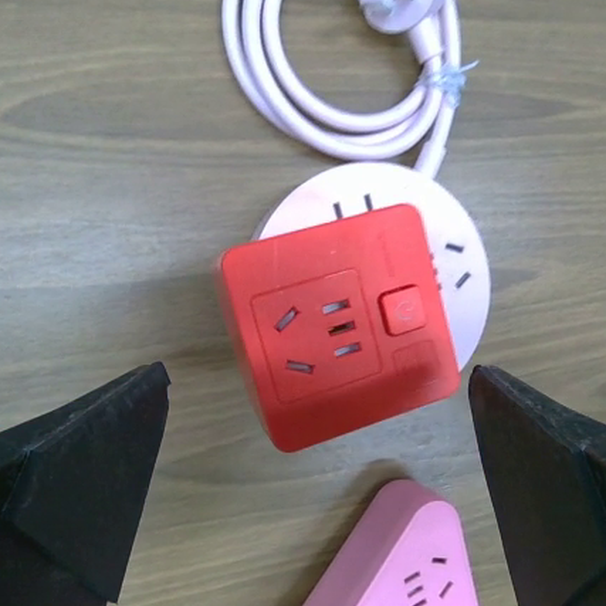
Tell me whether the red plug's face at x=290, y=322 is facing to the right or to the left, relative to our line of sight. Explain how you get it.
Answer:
Normal (right, down, forward): x=0.20, y=0.04, z=-0.98
Result: right
